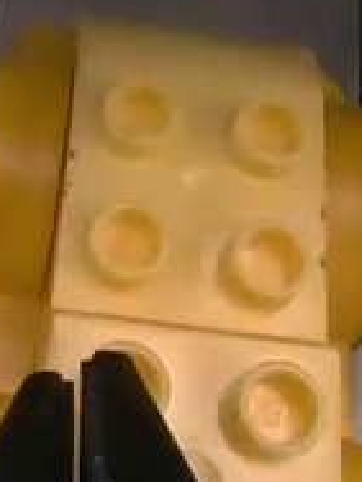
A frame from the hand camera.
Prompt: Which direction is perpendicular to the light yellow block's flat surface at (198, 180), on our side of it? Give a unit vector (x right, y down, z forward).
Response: (0.20, -0.27, -0.94)

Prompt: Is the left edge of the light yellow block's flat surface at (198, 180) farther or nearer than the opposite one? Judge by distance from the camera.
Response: nearer

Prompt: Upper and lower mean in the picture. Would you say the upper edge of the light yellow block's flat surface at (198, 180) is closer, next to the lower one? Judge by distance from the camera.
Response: no

